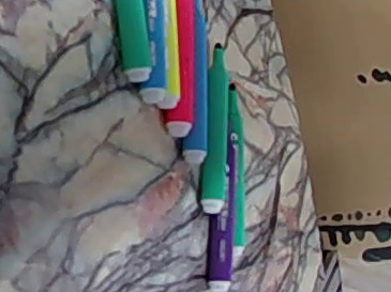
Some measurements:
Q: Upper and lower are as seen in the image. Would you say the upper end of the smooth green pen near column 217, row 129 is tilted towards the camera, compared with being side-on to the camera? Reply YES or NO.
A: NO
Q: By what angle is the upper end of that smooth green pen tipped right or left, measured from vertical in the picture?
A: 3° right
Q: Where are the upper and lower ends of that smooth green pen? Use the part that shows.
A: column 219, row 44 and column 211, row 214
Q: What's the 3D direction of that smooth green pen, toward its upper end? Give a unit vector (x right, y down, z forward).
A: (0.06, -0.92, 0.38)
